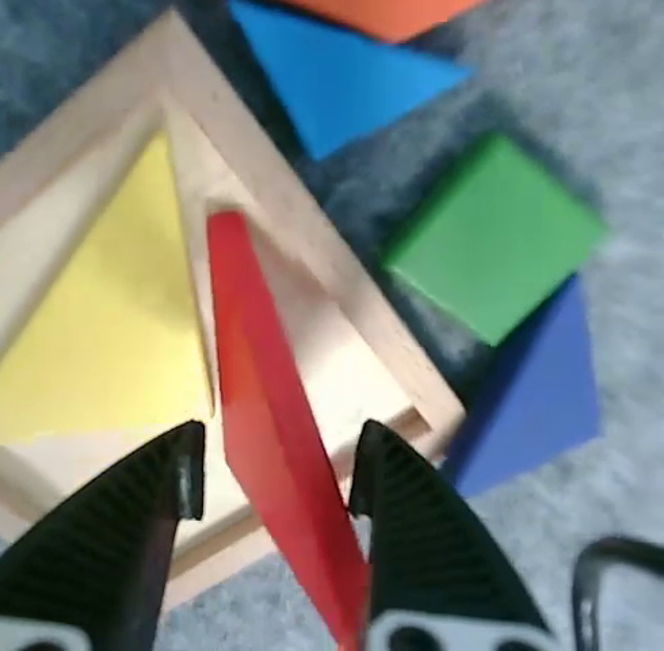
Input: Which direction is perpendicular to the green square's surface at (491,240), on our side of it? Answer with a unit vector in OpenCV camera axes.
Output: [0.11, 0.45, -0.88]
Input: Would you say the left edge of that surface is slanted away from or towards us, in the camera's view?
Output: towards us
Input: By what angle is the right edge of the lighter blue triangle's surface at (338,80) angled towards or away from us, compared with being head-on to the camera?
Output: 8° away from us
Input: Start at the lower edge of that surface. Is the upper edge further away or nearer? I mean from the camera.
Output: nearer
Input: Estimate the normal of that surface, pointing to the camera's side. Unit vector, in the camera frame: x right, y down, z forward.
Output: [0.12, 0.50, -0.86]
